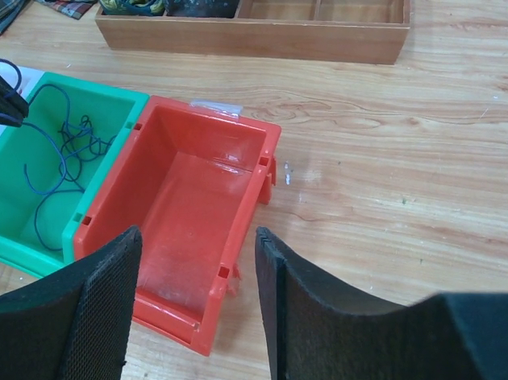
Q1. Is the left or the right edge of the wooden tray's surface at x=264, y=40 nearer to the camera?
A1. The right edge

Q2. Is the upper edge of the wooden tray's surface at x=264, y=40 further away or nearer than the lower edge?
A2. Nearer

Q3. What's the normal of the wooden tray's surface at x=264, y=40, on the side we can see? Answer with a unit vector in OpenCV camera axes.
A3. (-0.18, 0.90, -0.40)

